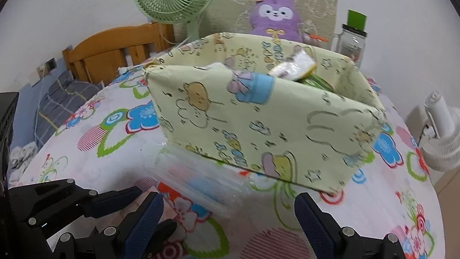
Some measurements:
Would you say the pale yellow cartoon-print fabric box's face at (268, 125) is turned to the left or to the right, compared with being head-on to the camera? Left
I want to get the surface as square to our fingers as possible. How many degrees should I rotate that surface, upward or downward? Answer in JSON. {"turn": "up", "degrees": 32}
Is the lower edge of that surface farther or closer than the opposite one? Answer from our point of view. Farther
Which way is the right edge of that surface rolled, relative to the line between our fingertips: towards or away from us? Towards
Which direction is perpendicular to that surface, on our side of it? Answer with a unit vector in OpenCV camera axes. (-0.36, 0.62, -0.70)
